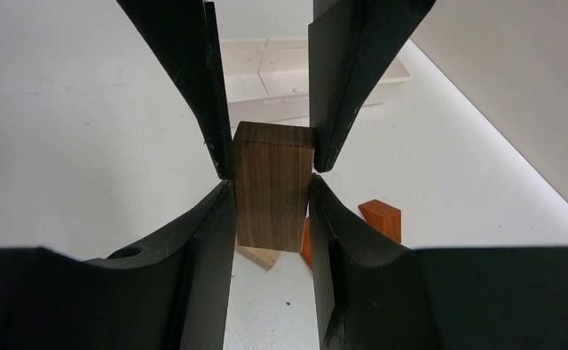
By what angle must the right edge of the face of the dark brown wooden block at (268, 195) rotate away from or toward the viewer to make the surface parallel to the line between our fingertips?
turn it 4° away from the viewer
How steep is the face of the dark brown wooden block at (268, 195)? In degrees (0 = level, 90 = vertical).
73°
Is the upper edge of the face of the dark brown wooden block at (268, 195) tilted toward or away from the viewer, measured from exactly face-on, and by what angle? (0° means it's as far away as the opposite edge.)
44° toward the viewer
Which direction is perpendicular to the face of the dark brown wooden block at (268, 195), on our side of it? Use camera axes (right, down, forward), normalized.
(-0.07, 0.64, -0.76)
